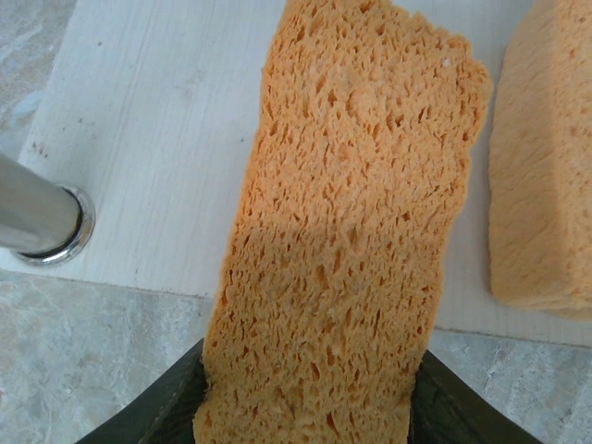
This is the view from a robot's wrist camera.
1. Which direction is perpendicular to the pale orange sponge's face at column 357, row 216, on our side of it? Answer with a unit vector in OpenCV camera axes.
[-0.05, -0.01, -1.00]
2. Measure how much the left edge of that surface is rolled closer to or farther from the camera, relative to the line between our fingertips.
1° farther from the camera.
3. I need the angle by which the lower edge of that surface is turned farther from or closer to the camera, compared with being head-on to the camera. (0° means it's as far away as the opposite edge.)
1° closer to the camera.
